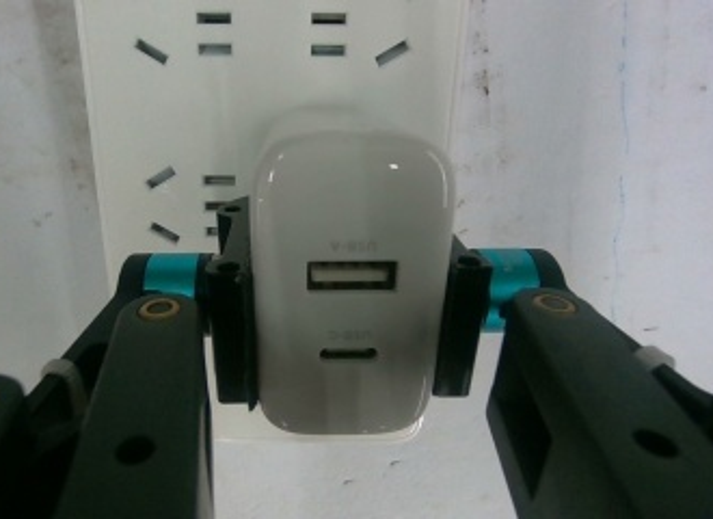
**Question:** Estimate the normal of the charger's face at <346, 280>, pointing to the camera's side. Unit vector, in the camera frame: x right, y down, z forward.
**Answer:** x=0.12, y=0.34, z=-0.93

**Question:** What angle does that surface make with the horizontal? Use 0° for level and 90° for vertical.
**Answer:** 2°

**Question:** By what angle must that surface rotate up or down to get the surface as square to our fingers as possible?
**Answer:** turn it 2° up

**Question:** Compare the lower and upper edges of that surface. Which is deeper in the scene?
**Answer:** the lower edge

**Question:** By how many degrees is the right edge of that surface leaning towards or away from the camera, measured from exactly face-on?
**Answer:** 7° away from the camera

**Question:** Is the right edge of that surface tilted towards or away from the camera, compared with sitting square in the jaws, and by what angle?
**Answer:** 0°

